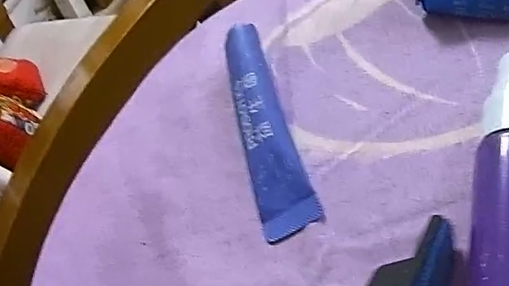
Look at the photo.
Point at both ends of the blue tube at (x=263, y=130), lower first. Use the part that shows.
(x=299, y=233) and (x=237, y=24)
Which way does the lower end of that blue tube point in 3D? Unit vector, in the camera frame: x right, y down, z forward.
x=0.24, y=0.78, z=-0.57
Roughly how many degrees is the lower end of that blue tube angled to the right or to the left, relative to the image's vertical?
To the right by 16 degrees
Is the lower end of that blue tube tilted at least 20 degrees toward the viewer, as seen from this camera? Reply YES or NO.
YES
